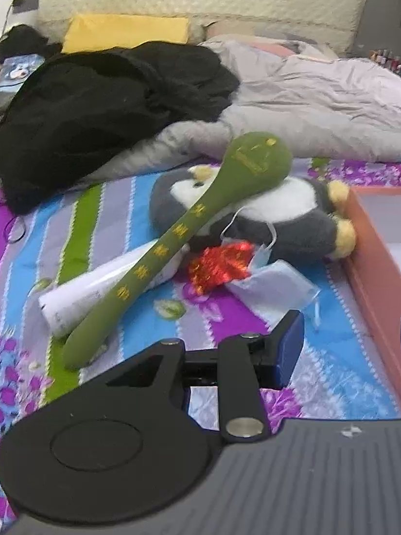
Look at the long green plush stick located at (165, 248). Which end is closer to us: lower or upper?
The lower end.
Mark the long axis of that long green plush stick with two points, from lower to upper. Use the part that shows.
(65, 366) and (280, 140)
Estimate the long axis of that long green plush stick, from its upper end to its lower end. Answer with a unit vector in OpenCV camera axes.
x=-0.67, y=0.71, z=-0.22
